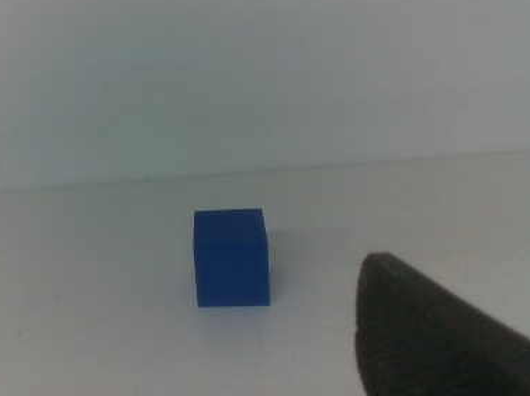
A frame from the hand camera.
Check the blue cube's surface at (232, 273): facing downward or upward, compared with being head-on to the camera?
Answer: down
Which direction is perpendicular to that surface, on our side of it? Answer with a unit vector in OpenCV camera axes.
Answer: (0.11, 0.47, -0.88)
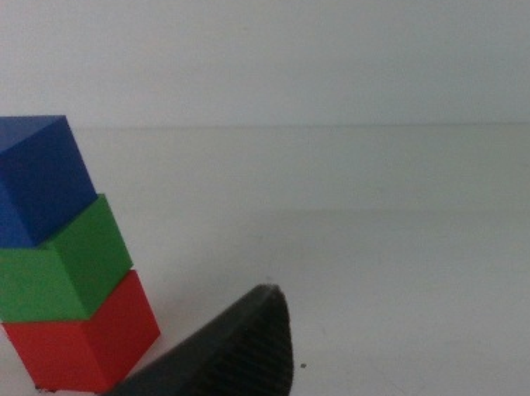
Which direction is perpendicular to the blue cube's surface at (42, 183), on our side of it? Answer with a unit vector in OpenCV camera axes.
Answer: (0.89, 0.06, -0.46)
